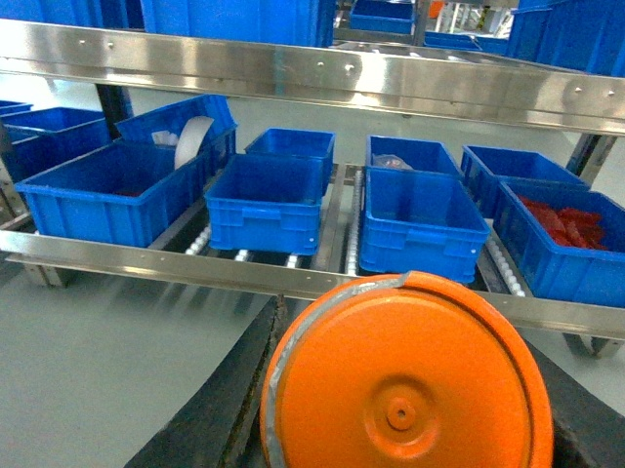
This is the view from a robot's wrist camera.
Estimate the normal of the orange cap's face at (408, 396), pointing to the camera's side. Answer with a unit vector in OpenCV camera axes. (-0.09, -0.10, -0.99)
